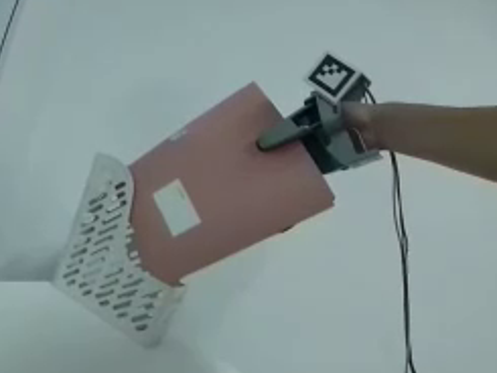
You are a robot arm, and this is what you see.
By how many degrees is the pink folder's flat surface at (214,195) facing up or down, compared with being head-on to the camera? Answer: 13 degrees up.
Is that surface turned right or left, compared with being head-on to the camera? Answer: Left.
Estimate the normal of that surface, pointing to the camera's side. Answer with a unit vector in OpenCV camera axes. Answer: x=-0.08, y=-0.24, z=-0.97
